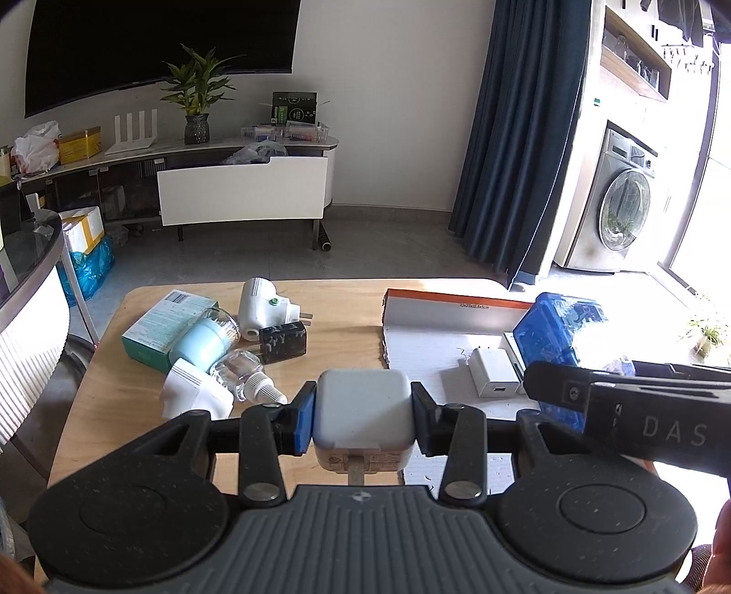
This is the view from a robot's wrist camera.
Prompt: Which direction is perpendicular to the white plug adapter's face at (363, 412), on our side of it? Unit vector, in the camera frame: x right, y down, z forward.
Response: x=0.01, y=-0.78, z=-0.62

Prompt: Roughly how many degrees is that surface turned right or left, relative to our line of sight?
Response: Right by 1°.

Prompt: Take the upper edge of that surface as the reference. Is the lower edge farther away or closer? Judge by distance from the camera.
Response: Closer.

